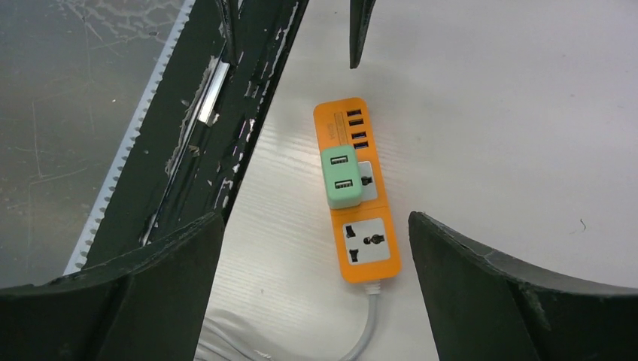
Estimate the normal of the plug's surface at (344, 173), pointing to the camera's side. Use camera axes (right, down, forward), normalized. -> (-0.07, -0.23, -0.97)
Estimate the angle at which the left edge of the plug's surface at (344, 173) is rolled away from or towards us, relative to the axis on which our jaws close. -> 4 degrees away.
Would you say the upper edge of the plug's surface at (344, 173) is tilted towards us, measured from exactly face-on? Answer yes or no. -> No.
